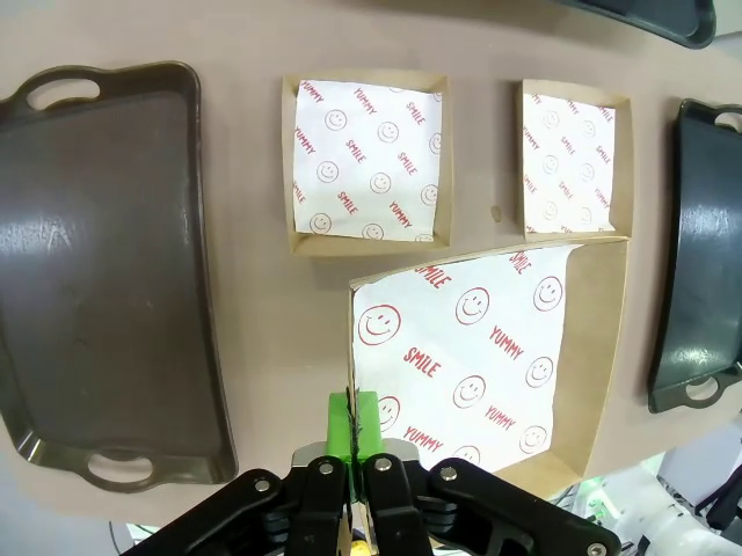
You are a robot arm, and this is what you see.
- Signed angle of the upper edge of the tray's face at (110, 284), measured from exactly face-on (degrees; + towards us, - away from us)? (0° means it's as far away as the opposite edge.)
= 15
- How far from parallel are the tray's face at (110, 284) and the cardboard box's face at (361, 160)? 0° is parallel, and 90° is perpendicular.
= 3 deg
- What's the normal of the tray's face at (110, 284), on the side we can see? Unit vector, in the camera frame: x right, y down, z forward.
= (0.15, 0.22, -0.96)
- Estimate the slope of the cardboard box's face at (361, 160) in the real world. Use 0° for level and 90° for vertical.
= 3 deg
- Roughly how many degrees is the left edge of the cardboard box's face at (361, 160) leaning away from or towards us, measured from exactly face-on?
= 4 deg towards us
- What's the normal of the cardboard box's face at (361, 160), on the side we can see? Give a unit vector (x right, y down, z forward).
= (0.09, 0.22, -0.97)
